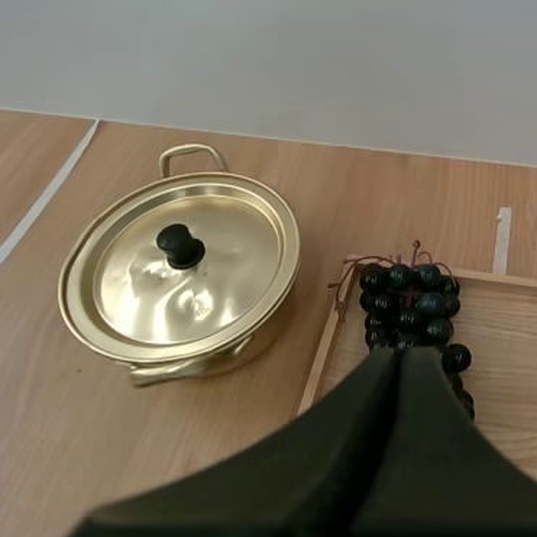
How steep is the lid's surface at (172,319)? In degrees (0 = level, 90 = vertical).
2°
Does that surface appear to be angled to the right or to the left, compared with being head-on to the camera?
left
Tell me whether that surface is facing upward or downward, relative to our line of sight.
up
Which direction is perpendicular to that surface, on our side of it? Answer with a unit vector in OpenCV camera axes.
x=-0.24, y=-0.56, z=-0.79
